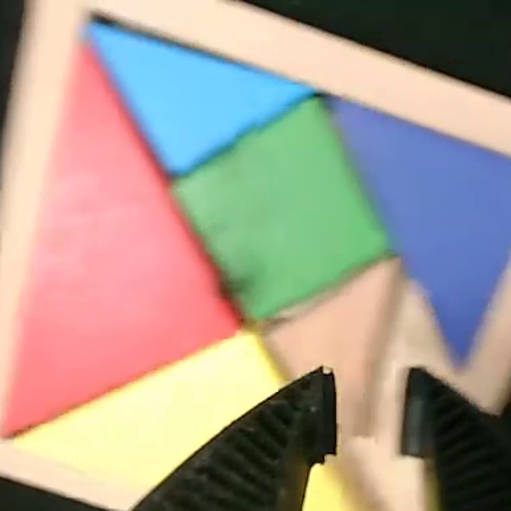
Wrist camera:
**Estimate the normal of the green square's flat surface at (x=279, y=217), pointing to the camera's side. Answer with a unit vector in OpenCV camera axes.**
(-0.26, 0.18, -0.95)

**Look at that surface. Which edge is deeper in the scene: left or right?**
left

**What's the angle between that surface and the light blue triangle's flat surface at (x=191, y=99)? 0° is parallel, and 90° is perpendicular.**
0 degrees

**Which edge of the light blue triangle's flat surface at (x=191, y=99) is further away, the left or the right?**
left

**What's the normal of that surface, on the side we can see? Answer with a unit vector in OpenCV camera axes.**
(-0.26, 0.18, -0.95)

